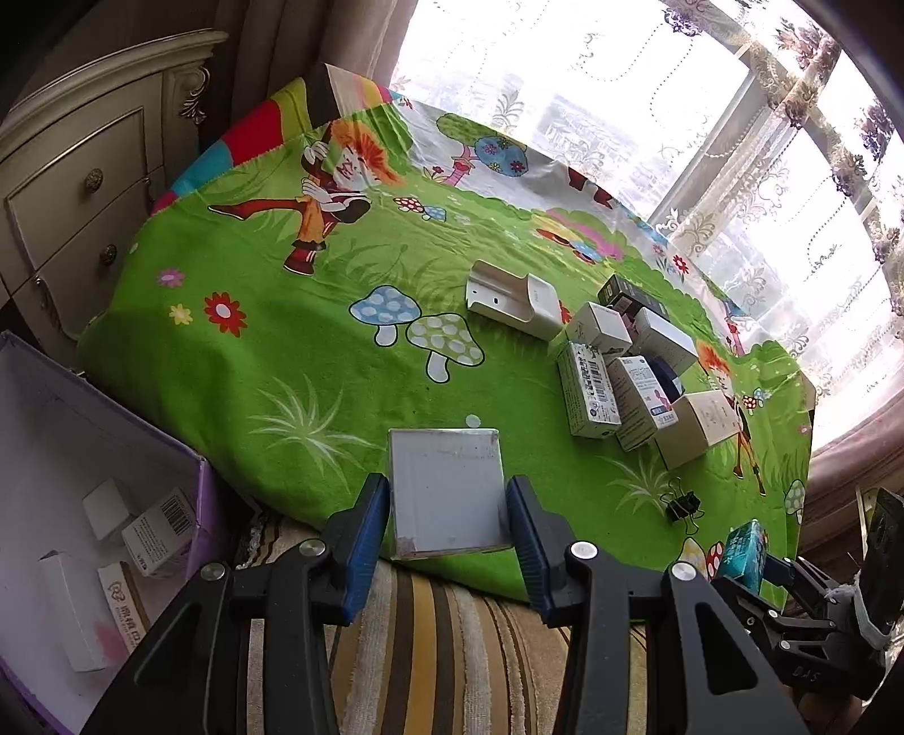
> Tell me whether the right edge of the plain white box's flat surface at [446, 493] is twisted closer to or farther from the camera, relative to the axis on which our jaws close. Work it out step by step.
Normal (right, down, forward): (0.21, -0.60, -0.77)
Line between the fingertips: (1.00, 0.01, 0.03)
Result: farther from the camera
